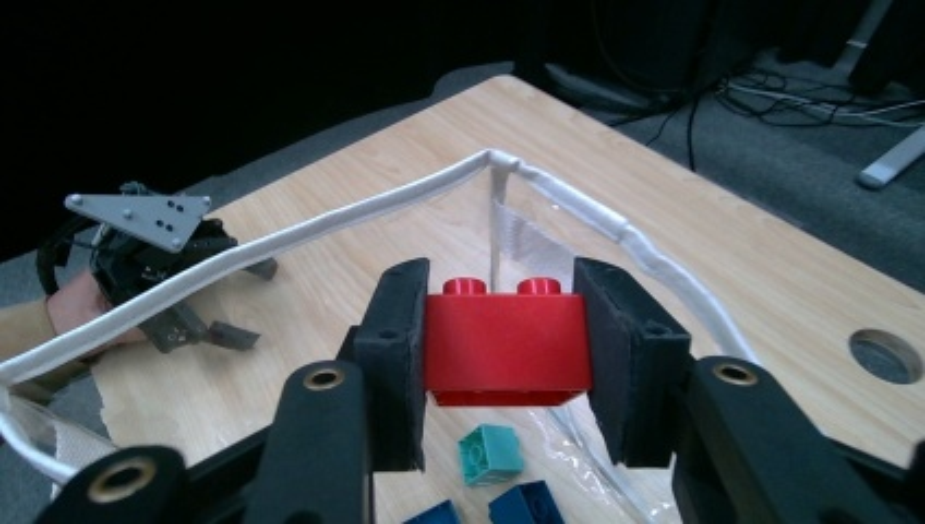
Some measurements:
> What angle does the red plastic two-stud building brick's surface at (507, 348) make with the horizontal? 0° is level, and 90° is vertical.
21 degrees
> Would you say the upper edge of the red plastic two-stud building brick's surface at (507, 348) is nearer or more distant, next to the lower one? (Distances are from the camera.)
More distant
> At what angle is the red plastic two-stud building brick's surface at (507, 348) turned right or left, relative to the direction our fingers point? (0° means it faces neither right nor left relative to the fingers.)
3 degrees right
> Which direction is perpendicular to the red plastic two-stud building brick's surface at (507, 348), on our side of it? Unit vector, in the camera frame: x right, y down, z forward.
x=0.05, y=-0.35, z=-0.94
